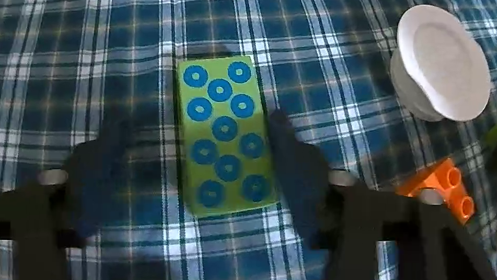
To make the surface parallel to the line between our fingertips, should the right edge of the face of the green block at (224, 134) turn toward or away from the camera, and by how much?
0 degrees.
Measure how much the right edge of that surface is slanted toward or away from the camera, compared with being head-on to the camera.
6 degrees away.
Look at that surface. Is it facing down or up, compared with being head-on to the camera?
Up.
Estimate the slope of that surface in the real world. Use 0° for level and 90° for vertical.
2 degrees.
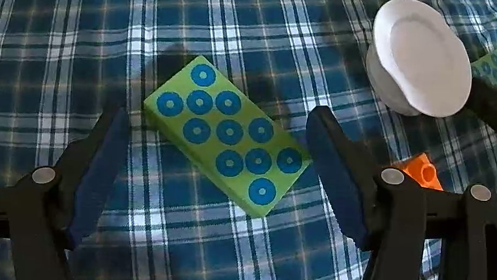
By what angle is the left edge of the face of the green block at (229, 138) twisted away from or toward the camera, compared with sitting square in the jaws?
6 degrees toward.
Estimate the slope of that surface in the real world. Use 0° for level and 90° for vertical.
1 degree.
